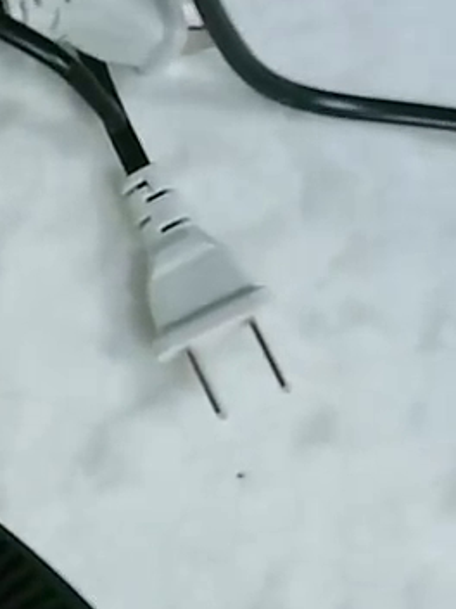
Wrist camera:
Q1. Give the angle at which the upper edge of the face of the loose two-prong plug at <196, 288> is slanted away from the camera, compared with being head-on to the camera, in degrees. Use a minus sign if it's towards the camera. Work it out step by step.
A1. Normal (right, down, forward): (0.21, -0.08, -0.97)
Result: 6

